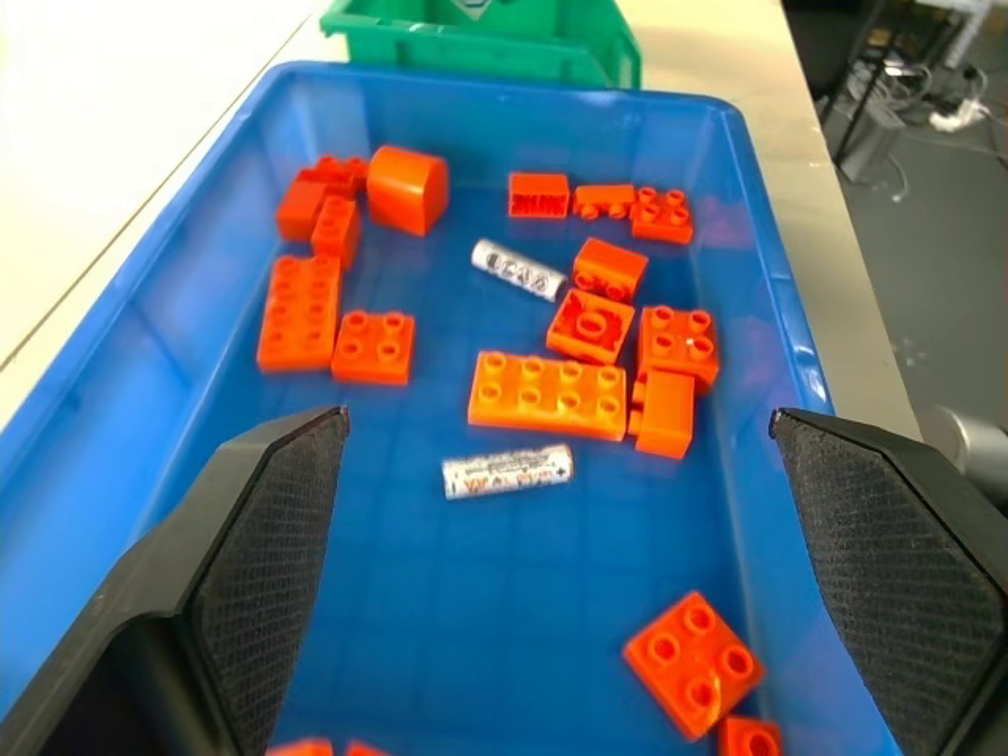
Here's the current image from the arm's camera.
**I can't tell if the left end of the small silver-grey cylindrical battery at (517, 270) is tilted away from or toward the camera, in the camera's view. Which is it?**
away from the camera

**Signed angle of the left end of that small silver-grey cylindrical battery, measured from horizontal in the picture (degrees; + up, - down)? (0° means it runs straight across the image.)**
24

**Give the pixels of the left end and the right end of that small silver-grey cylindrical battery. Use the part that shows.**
(473, 251) and (561, 289)

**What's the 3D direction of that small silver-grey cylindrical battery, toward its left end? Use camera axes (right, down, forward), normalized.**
x=-0.85, y=-0.43, z=0.30

